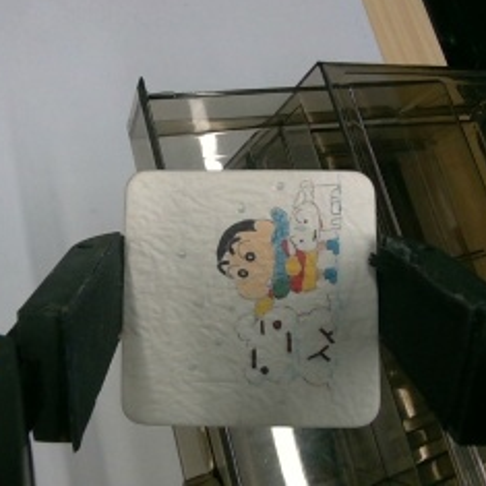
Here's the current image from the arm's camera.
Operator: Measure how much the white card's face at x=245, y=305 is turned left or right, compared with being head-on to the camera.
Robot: 1 degree right
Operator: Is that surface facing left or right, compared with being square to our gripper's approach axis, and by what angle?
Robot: 4 degrees left
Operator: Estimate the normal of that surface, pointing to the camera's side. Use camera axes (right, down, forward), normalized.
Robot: [0.02, -0.05, -1.00]
